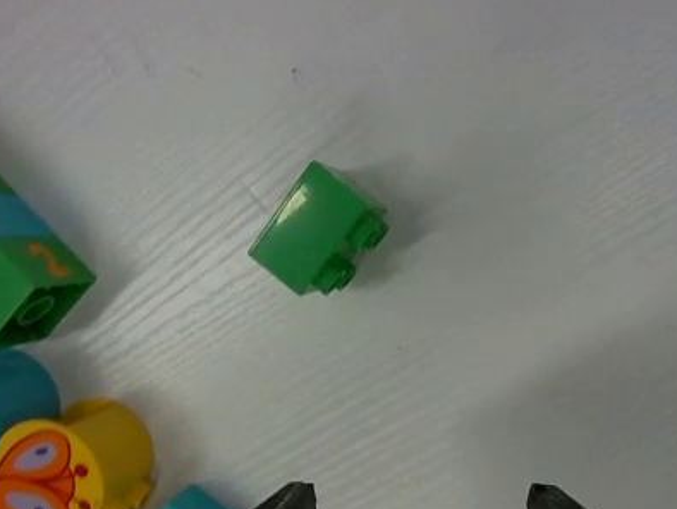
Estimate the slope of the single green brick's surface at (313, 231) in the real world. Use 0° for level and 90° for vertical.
4 degrees.
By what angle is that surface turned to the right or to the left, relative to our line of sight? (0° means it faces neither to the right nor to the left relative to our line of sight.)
12 degrees left.
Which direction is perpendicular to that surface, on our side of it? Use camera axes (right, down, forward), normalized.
[-0.18, 0.04, -0.98]
